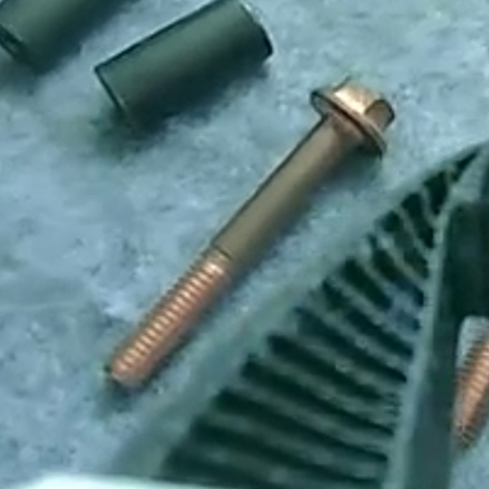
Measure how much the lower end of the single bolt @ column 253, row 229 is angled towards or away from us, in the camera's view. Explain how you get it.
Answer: Ends: lower column 115, row 387; upper column 376, row 90
Axis, upper to lower (right, down, forward): (-0.64, 0.76, -0.09)
Result: towards by 6 degrees
